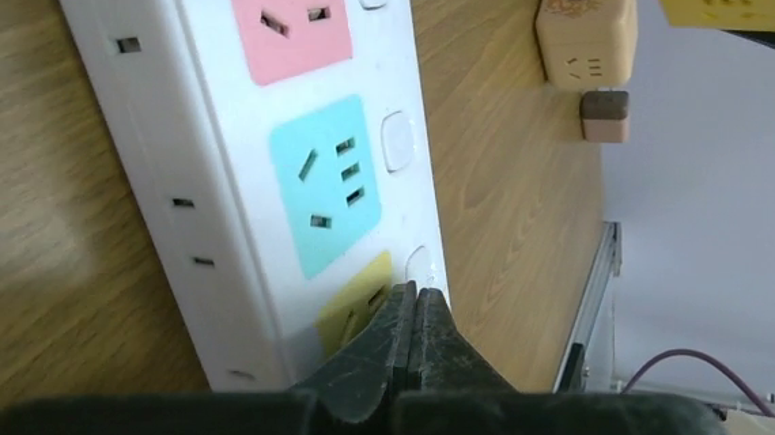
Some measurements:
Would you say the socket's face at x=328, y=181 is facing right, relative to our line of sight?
Yes
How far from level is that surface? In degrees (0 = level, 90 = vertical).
1 deg
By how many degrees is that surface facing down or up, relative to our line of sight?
3 deg down
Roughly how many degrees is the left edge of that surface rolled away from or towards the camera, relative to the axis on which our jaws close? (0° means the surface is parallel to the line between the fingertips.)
63 deg towards
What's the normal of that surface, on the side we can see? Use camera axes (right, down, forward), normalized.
[0.85, 0.07, -0.53]
